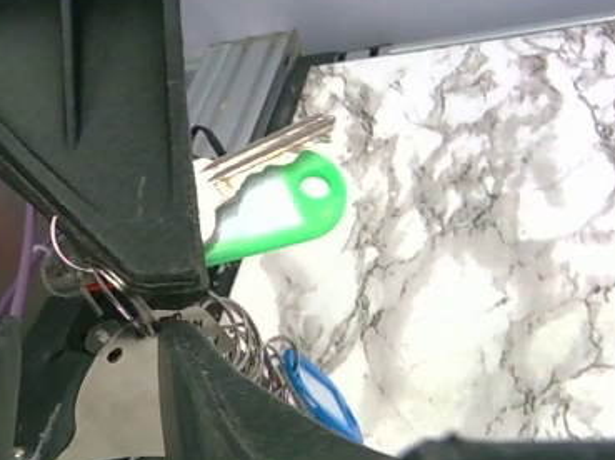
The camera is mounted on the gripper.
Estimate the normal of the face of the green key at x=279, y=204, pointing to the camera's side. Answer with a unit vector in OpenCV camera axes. x=0.21, y=-0.33, z=-0.92
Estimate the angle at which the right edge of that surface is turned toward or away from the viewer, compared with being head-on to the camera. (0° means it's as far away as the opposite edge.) 10° away
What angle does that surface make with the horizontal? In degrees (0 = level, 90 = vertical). 35°
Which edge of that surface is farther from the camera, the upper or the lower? upper
